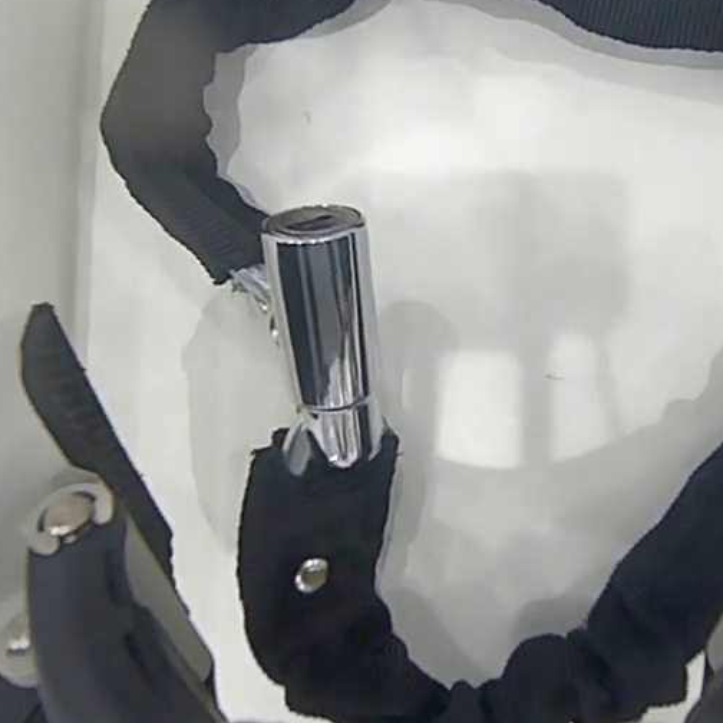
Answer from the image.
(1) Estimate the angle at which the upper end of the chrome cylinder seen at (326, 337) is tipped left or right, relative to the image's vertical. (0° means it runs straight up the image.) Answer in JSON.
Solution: {"direction": "left", "degrees": 7}
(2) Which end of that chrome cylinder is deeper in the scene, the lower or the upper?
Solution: Lower.
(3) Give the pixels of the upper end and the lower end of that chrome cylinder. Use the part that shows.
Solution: (310, 206) and (342, 467)
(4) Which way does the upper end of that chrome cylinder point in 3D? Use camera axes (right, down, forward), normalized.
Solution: [-0.09, -0.90, -0.44]
